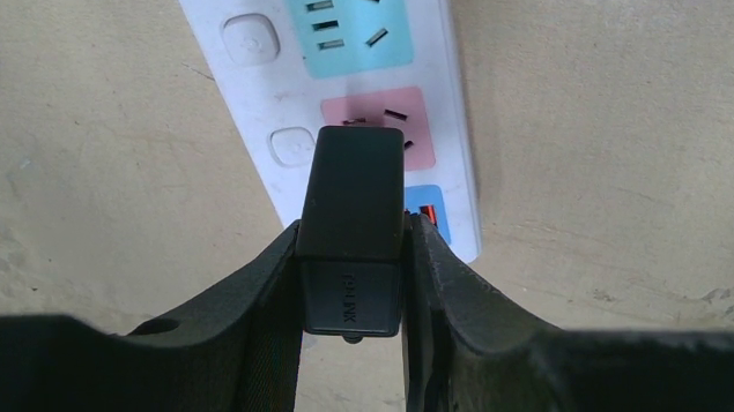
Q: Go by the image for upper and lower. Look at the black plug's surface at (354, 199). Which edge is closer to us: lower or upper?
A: Lower.
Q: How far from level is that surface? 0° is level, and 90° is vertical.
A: 88 deg.
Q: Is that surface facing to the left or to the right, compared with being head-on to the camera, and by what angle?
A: Left by 3 deg.
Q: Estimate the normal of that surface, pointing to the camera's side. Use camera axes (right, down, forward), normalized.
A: [-0.01, -0.70, -0.72]
